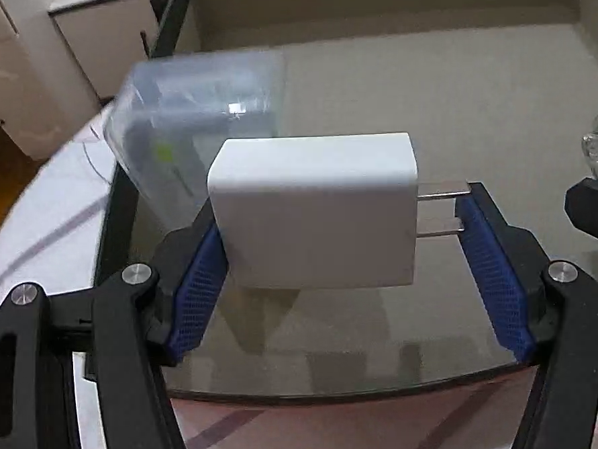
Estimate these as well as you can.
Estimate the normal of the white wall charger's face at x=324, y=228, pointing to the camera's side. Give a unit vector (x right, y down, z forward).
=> [-0.11, 0.56, -0.82]
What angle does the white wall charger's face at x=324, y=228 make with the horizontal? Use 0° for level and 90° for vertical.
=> 59 degrees.
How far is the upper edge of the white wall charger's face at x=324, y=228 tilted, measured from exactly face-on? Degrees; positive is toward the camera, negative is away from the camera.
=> 35
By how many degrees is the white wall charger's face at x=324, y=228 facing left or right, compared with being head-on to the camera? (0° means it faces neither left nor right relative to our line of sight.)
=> Left by 4 degrees.
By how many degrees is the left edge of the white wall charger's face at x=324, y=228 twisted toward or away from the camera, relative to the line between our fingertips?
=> Away by 1 degree.
